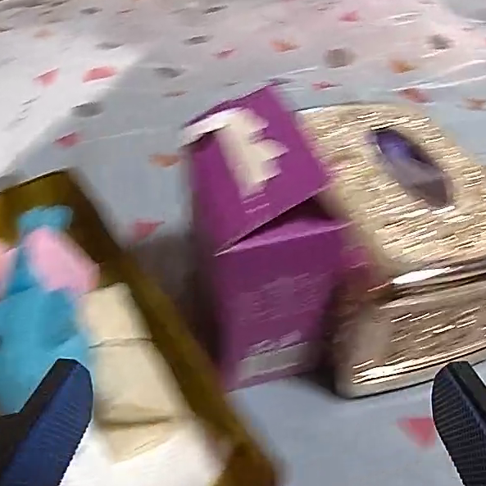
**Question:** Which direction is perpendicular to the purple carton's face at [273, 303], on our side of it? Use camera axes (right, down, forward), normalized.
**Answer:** (0.30, 0.65, -0.70)

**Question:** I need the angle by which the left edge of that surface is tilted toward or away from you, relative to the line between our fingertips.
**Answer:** 18 deg toward me

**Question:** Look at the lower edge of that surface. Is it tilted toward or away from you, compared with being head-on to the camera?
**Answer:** away from me

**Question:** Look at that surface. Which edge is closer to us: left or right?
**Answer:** the left edge

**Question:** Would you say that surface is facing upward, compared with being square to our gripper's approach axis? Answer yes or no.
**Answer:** no

